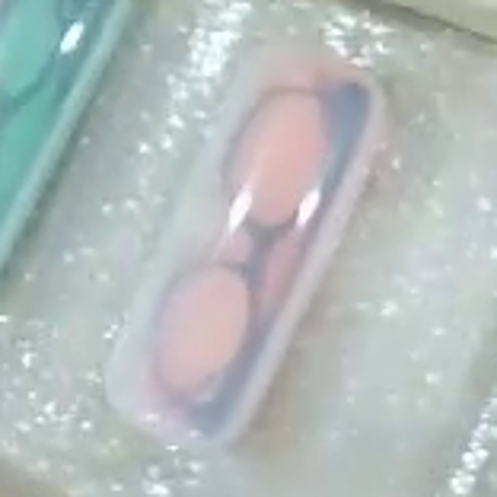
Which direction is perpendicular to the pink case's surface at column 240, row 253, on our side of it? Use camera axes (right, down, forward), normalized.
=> (-0.25, -0.02, -0.97)
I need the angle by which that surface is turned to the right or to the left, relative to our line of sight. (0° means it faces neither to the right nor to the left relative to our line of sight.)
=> 15° to the left
